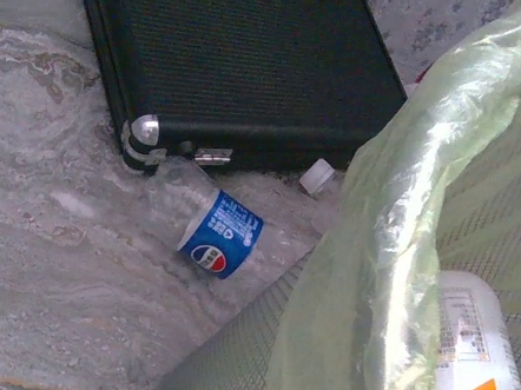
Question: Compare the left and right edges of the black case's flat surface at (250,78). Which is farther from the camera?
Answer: The right edge.

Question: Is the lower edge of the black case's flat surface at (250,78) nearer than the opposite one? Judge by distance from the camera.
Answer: Yes.

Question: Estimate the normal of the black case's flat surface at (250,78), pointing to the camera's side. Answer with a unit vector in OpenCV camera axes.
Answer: x=0.47, y=-0.46, z=-0.75

